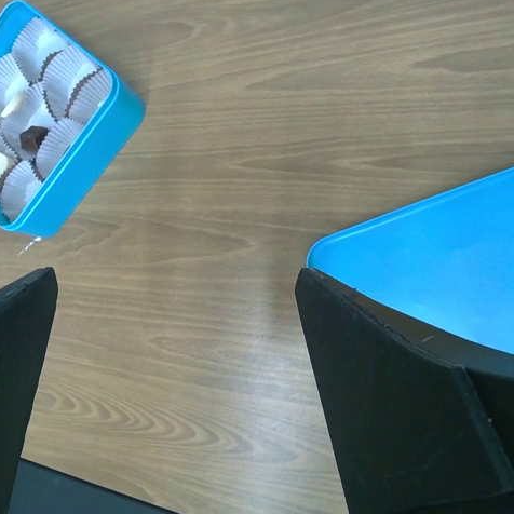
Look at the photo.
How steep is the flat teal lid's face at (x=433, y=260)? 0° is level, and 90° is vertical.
1 degree.
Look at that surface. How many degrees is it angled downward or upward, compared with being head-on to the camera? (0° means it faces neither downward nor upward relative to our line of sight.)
9 degrees up.
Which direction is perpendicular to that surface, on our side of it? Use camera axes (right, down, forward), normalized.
x=-0.20, y=-0.17, z=-0.97
